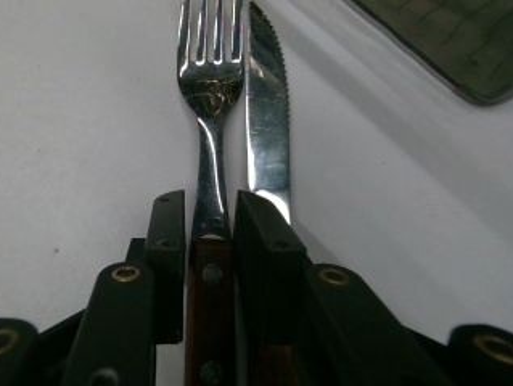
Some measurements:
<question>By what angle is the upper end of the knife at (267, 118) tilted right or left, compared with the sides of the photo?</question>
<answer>Left by 3°</answer>
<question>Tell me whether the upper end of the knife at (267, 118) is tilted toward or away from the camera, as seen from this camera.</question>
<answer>Away from the camera</answer>
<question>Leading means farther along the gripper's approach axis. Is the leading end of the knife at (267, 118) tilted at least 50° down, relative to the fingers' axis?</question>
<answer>Nope</answer>
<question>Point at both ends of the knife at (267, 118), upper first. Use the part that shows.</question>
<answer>(262, 1) and (272, 223)</answer>
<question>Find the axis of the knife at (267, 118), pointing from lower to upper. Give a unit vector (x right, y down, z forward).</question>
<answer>(-0.03, -0.97, 0.24)</answer>
